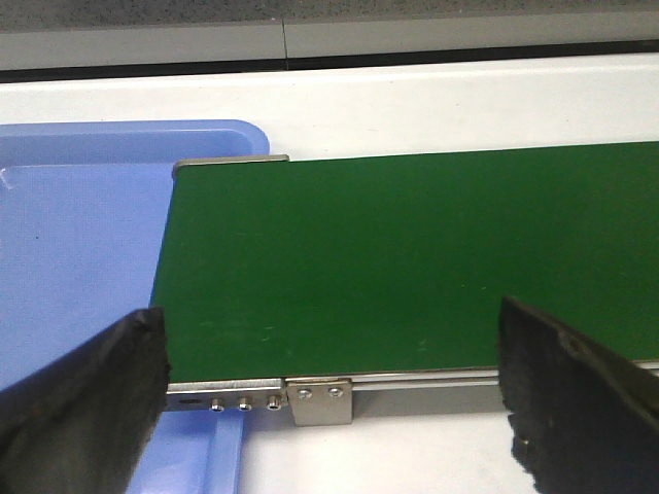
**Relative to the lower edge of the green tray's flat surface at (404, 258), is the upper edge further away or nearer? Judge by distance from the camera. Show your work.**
Normal (right, down, forward): (-0.03, -0.55, -0.84)
Result: further away

